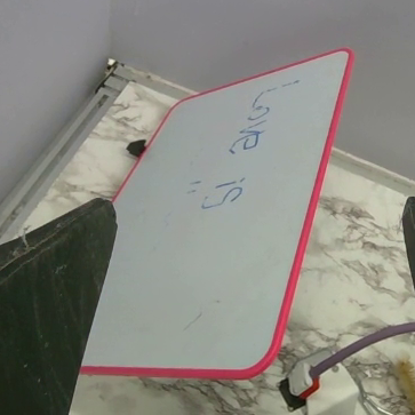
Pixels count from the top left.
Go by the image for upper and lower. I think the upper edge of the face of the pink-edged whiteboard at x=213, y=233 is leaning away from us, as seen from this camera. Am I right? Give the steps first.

Normal (right, down, forward): (-0.54, -0.65, -0.53)
Result: Yes

